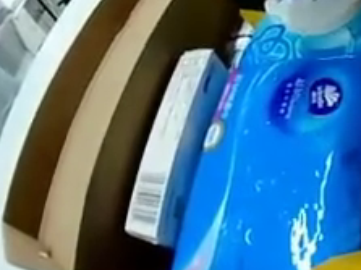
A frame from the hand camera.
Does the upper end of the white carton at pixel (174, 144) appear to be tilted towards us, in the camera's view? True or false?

false

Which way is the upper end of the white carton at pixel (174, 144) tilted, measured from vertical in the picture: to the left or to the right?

right

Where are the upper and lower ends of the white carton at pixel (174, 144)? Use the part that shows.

(209, 49) and (150, 242)

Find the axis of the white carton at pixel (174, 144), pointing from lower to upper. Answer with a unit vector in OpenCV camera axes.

[0.31, -0.89, 0.34]

